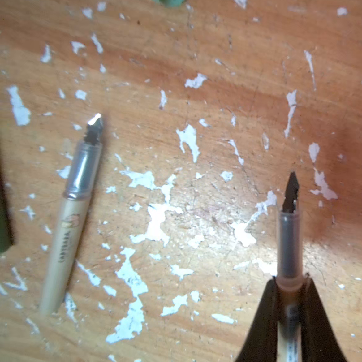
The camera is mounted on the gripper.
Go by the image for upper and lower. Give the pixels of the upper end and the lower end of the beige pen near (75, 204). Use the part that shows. (97, 113) and (47, 314)
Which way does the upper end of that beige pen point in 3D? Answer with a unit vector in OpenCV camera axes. (0.27, -0.89, -0.38)
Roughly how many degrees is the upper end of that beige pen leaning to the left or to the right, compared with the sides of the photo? 14° right
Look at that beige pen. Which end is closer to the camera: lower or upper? upper
